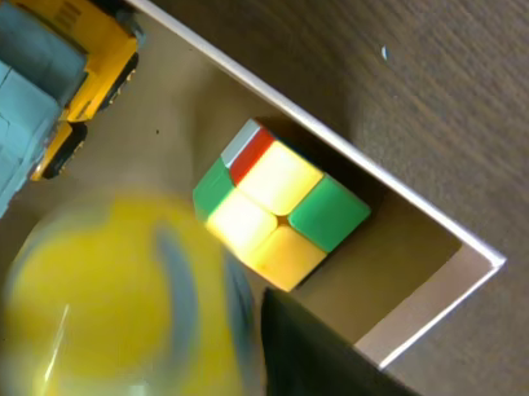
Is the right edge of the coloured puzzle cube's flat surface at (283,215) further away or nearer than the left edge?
further away
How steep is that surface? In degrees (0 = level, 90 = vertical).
2 deg
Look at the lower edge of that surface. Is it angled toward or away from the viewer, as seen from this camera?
away
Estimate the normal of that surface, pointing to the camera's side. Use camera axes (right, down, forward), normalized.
(0.17, 0.35, -0.92)
